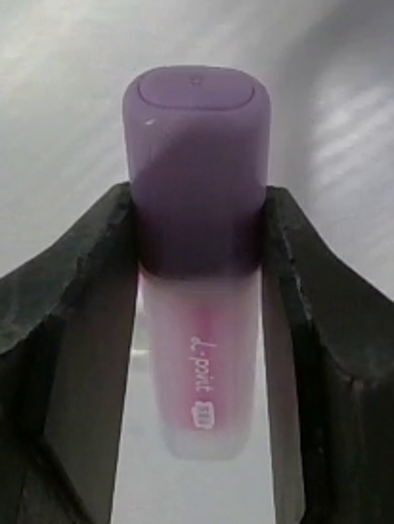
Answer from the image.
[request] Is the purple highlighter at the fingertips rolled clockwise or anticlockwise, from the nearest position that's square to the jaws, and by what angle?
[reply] 0 degrees
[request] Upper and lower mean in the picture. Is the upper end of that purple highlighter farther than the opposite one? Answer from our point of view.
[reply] no
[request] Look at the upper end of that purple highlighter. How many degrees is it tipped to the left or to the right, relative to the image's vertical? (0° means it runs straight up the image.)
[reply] left by 2 degrees
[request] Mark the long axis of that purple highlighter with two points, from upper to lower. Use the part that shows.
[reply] (x=194, y=66) and (x=207, y=459)
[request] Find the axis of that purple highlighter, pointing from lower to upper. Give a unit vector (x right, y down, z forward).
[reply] (-0.03, -0.67, -0.74)
